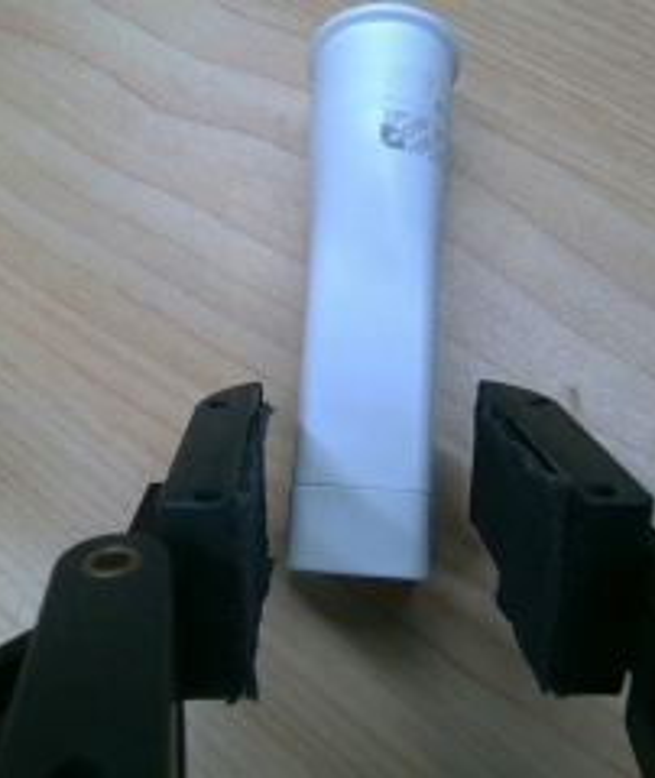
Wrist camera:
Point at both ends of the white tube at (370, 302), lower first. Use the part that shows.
(351, 574) and (390, 4)
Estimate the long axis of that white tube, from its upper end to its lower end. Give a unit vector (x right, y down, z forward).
[-0.08, 0.97, -0.23]
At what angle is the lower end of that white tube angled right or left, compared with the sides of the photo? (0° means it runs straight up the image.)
Left by 4 degrees
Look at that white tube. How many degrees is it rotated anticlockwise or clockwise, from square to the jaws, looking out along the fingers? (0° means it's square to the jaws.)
Clockwise by 5 degrees
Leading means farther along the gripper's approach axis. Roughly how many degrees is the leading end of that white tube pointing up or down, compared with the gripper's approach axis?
Up by 59 degrees
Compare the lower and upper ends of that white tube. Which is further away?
Upper
